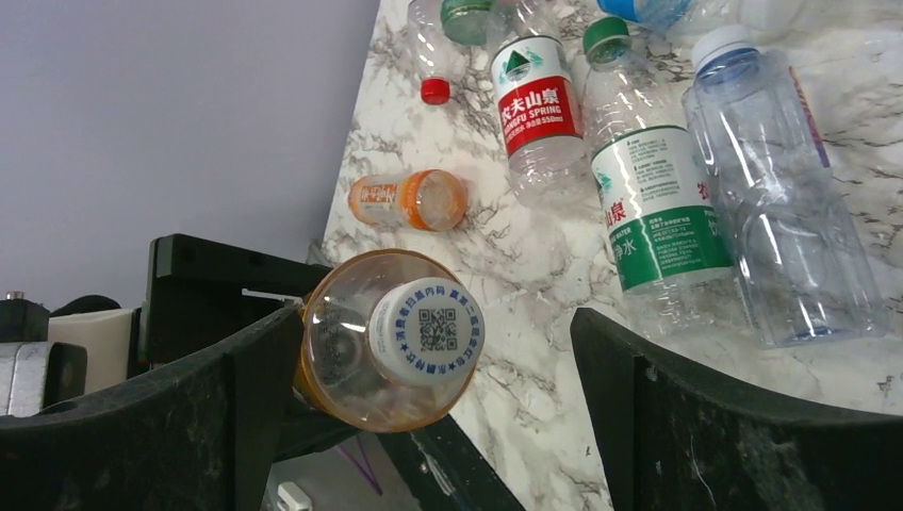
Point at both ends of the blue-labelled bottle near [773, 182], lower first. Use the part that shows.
[825, 342] and [723, 26]

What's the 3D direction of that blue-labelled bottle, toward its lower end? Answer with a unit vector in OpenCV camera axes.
[0.20, 0.97, -0.16]

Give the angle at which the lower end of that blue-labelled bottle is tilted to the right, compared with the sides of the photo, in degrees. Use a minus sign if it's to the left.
18

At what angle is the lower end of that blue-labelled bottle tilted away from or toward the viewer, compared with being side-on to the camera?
9 degrees toward the viewer

